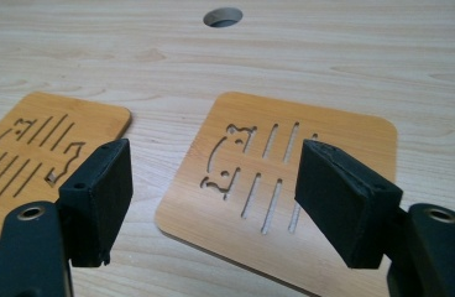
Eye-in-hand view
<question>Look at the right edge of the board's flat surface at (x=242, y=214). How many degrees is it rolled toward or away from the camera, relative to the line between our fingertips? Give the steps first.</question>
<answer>Normal (right, down, forward): [-0.06, -0.60, -0.80]
Line between the fingertips: [0.99, 0.01, 0.14]
Result: Toward the camera by 10°</answer>
